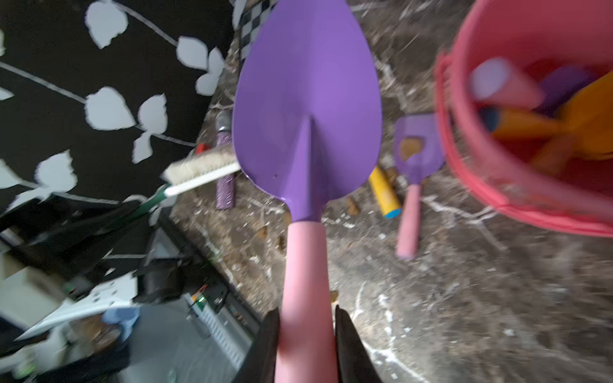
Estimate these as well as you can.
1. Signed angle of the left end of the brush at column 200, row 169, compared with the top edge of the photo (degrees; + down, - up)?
21
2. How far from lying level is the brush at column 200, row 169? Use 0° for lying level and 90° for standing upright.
31 degrees
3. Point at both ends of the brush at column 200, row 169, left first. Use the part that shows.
column 160, row 185 and column 236, row 156
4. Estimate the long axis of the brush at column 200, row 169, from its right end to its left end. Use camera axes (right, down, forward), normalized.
(-0.93, 0.36, -0.12)
